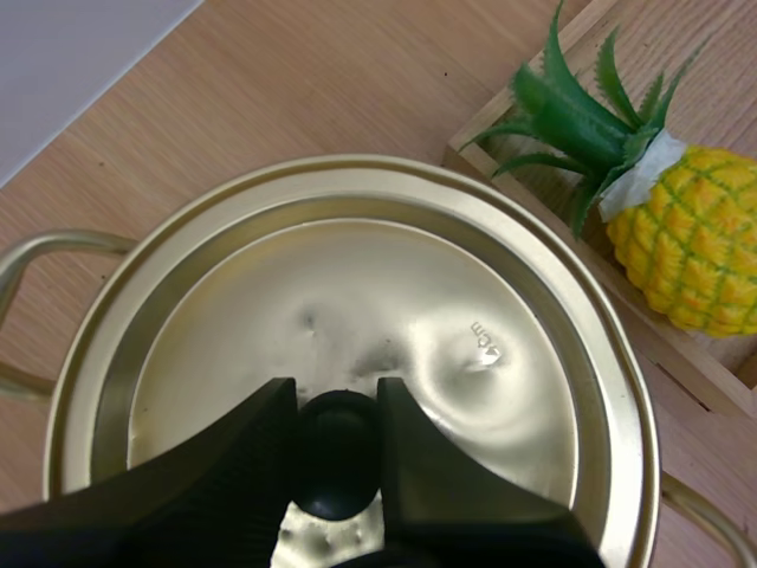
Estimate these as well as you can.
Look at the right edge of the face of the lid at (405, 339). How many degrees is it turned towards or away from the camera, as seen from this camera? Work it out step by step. Normal (right, down, forward): (-0.09, -0.11, -0.99)
Result: 2° towards the camera
